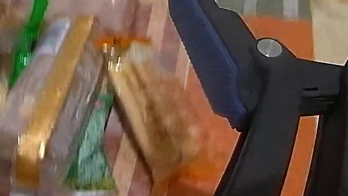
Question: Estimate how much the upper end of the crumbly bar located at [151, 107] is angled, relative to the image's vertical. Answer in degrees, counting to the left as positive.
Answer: 22

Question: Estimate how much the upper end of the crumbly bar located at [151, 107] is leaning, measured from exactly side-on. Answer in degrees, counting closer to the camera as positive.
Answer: -5

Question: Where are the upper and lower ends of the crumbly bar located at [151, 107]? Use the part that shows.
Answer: [119, 29] and [182, 184]

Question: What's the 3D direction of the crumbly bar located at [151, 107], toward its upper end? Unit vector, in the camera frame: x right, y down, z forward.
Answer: (-0.40, -0.91, 0.09)

